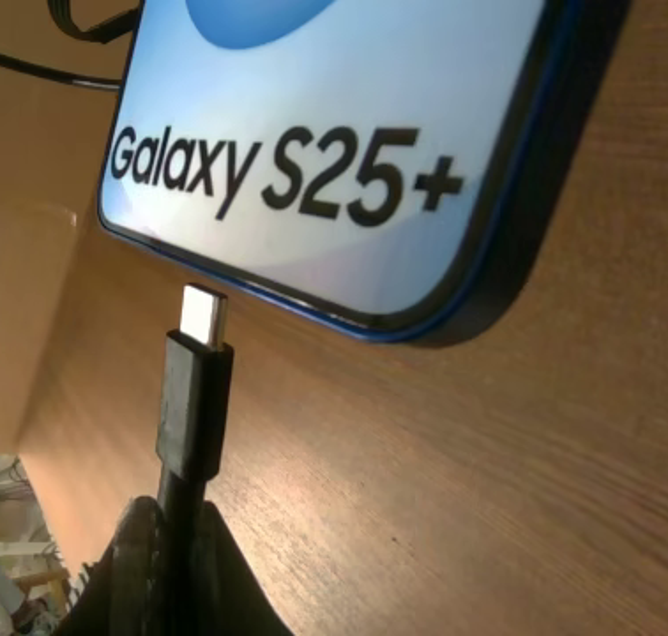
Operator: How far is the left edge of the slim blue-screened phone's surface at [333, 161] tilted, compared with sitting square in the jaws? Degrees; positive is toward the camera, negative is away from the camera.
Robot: -53
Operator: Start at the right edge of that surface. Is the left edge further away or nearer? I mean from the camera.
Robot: Further away
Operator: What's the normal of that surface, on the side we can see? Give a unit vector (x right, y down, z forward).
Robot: x=-0.63, y=-0.11, z=-0.77
